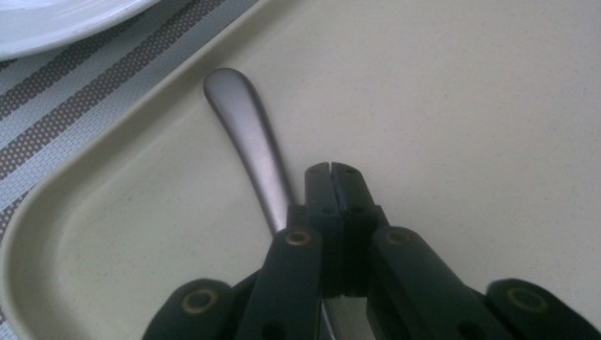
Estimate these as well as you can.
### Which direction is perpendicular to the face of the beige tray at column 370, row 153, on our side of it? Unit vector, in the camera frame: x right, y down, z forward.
[0.01, -0.27, -0.96]

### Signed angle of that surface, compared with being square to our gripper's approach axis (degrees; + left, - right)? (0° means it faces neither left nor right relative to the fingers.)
-1

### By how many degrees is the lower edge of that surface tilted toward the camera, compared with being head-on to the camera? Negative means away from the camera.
19

